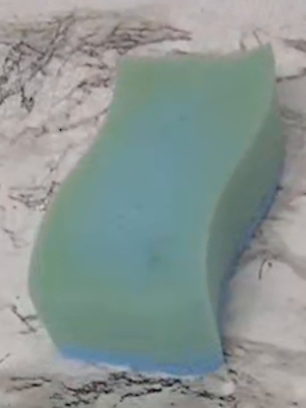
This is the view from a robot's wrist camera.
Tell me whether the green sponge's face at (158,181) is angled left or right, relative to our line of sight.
left
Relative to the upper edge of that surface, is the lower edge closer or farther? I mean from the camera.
closer
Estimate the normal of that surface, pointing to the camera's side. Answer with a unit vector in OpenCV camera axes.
[-0.22, -0.72, -0.65]
